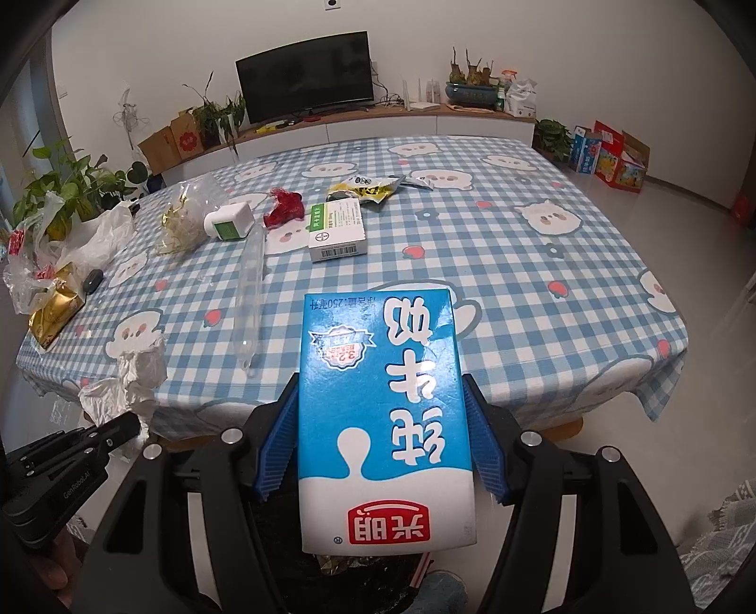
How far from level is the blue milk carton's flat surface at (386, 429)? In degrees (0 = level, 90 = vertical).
13°
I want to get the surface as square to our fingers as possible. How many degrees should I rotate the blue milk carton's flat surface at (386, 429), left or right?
turn it left by 1°
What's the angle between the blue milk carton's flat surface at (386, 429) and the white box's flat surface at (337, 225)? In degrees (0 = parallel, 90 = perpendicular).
12°
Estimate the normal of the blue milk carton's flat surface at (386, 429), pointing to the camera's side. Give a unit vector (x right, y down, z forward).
[-0.01, -0.47, -0.88]
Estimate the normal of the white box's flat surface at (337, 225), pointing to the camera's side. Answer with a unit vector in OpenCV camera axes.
[-0.07, -0.63, -0.77]
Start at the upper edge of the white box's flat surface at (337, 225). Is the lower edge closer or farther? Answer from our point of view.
closer
